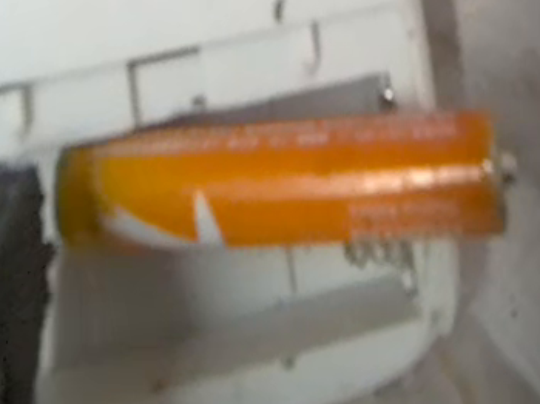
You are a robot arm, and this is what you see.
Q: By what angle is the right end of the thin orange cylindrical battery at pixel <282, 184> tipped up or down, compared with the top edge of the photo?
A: 2° up
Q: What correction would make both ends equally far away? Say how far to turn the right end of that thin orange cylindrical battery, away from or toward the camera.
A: turn it 8° away from the camera
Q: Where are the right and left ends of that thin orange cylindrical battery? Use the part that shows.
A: <503, 175> and <55, 194>
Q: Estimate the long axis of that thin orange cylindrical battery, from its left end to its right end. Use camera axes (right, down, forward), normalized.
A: (0.99, -0.02, -0.14)
